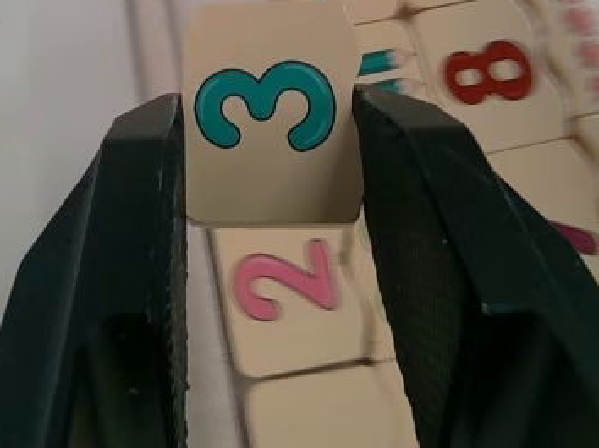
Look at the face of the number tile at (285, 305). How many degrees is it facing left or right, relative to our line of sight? Left by 1 degree.
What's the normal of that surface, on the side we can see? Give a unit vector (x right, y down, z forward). x=0.01, y=-0.07, z=-1.00
